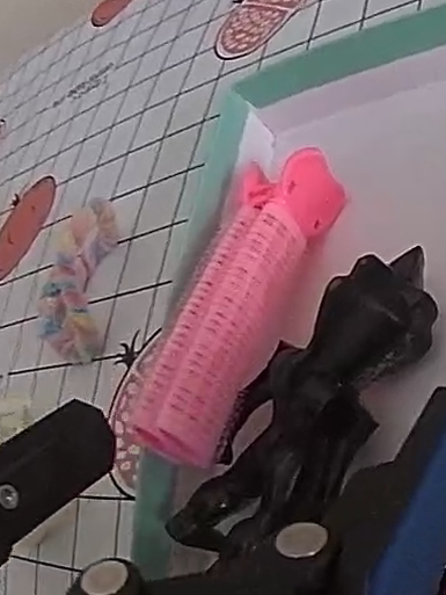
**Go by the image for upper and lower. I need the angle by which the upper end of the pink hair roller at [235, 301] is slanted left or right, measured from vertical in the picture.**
right by 26°

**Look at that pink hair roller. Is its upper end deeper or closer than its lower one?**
deeper

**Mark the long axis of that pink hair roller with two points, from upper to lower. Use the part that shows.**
[316, 150] and [166, 457]

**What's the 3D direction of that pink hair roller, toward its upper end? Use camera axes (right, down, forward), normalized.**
(0.42, -0.76, 0.49)

